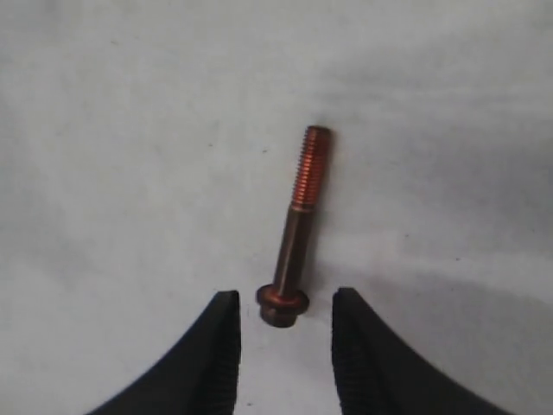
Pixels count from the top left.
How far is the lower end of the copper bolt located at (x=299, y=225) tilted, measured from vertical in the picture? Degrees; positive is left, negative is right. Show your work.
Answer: Ends: lower (x=277, y=327); upper (x=321, y=126)
Result: 12
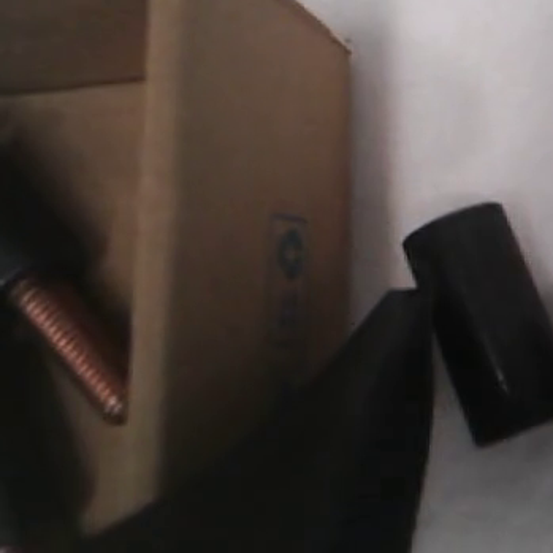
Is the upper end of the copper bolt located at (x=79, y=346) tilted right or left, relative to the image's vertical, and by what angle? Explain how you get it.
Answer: Ends: upper (x=28, y=273); lower (x=129, y=417)
Result: 35° left
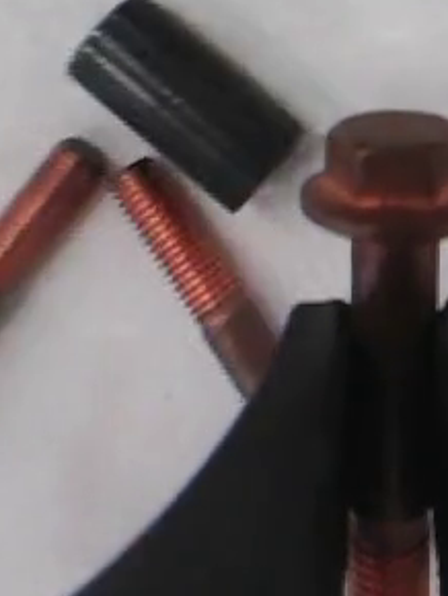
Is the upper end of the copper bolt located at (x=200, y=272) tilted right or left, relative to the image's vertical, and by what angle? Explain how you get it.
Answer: Ends: upper (x=133, y=164); lower (x=268, y=382)
Result: 32° left
